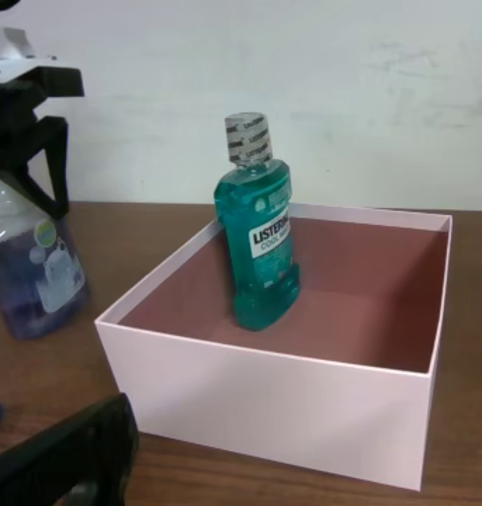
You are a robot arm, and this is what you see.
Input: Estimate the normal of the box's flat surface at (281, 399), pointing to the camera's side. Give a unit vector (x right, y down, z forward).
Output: (-0.40, 0.52, -0.75)
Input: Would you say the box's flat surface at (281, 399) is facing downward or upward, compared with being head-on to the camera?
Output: Down
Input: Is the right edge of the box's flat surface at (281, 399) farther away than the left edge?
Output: No
